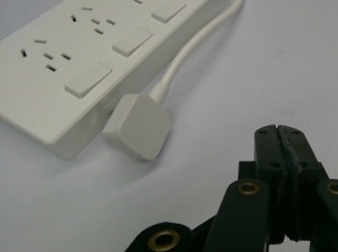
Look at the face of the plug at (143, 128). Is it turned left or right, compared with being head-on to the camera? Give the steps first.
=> Normal (right, down, forward): x=0.70, y=0.01, z=-0.72
Result: right
